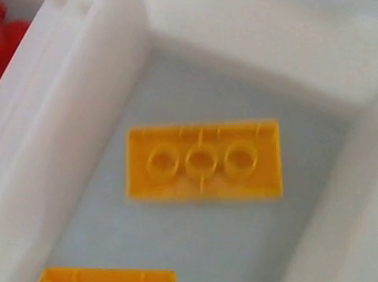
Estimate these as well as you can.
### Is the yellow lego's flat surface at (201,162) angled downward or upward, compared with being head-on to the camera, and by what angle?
3° up

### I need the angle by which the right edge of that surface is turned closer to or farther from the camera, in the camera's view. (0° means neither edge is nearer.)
2° farther

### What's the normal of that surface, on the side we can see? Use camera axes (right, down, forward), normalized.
[0.01, -0.10, -0.99]

